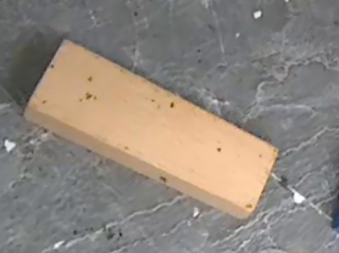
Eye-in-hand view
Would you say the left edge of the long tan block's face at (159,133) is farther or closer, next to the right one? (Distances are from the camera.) closer
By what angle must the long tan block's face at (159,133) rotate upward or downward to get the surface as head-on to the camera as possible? turn it 14 degrees down
